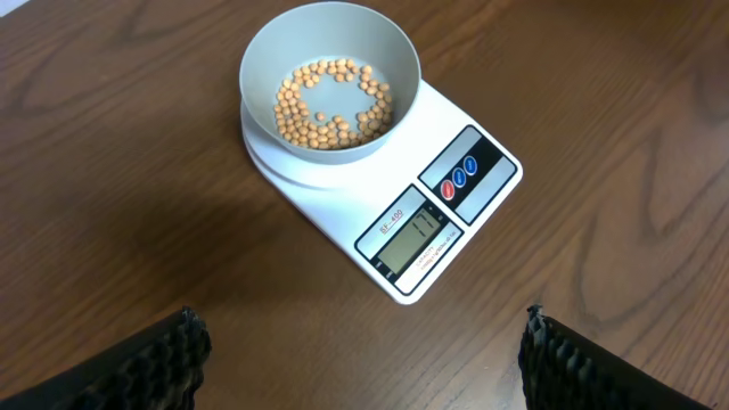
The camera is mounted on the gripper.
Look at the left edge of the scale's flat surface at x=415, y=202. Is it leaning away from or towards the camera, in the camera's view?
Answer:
Towards
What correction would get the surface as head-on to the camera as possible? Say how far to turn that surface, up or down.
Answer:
Turn it 15 deg down
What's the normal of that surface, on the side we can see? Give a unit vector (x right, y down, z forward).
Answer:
[0.11, -0.25, -0.96]
